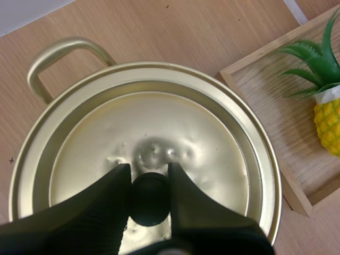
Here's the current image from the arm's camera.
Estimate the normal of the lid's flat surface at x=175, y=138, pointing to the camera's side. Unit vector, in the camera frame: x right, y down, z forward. (0.02, -0.07, -1.00)
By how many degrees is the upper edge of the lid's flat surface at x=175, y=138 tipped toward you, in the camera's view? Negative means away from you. -1
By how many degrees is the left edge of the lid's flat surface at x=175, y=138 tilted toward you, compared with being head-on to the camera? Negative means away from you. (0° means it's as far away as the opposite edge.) 3
